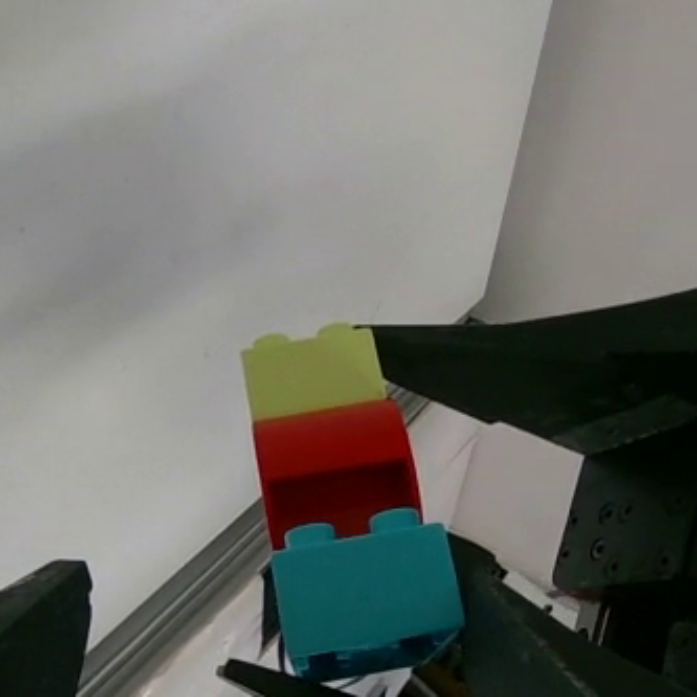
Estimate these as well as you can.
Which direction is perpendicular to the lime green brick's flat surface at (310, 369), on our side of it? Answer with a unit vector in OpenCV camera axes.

[-0.01, -0.59, -0.81]

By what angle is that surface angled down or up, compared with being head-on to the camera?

Up by 35 degrees.

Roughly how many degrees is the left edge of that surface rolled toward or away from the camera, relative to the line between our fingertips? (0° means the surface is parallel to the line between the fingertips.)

Away from the camera by 3 degrees.

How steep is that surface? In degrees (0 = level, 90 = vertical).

84 degrees.

